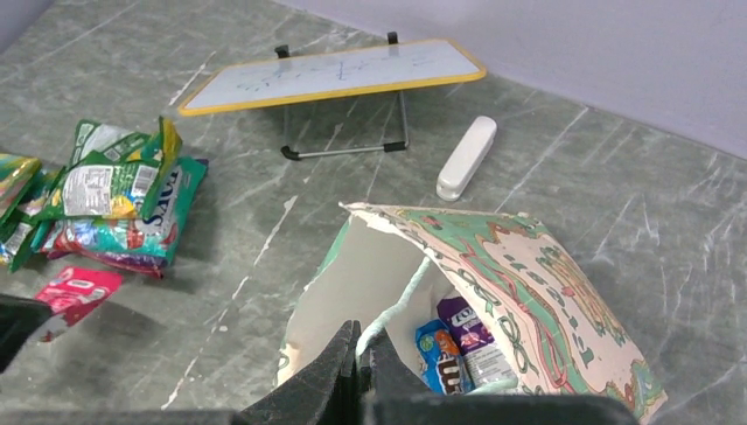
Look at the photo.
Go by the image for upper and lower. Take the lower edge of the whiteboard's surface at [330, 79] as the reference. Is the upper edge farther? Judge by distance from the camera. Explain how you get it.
Normal (right, down, forward): x=-0.11, y=-0.88, z=-0.46
Result: Yes

